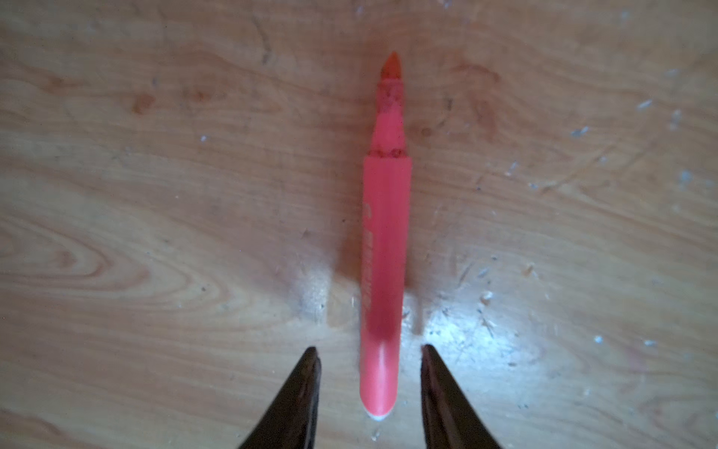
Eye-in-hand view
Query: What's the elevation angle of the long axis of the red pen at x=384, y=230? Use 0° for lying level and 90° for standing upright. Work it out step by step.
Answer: Ends: upper x=391, y=52; lower x=377, y=419
Axis, lower to upper (right, down, forward): x=0.02, y=-0.97, z=-0.25
Up: x=-0.11, y=0.33, z=-0.94
Result: 5 degrees
